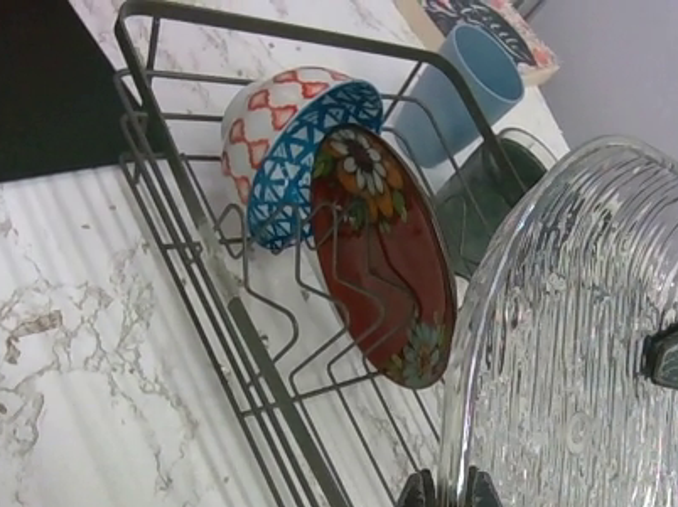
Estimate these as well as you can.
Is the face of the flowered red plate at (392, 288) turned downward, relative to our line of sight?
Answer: yep
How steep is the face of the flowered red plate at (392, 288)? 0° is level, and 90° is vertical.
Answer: 88°
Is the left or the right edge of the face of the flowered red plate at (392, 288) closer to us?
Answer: right
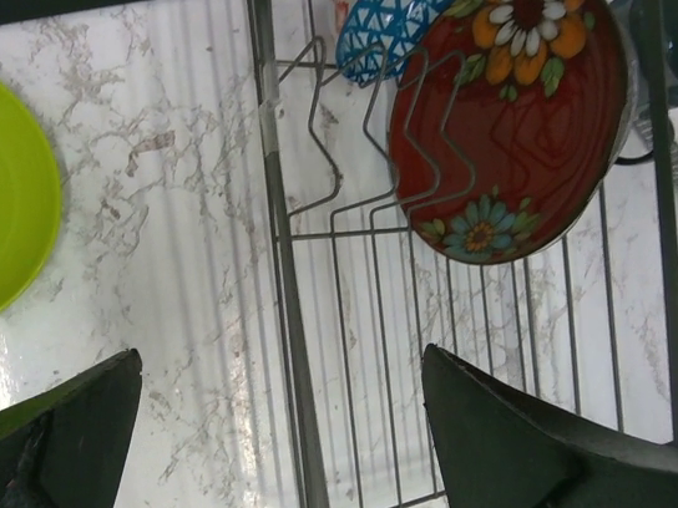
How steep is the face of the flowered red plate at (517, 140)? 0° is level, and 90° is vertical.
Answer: 81°
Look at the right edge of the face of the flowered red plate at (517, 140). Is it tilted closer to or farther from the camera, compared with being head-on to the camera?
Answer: closer
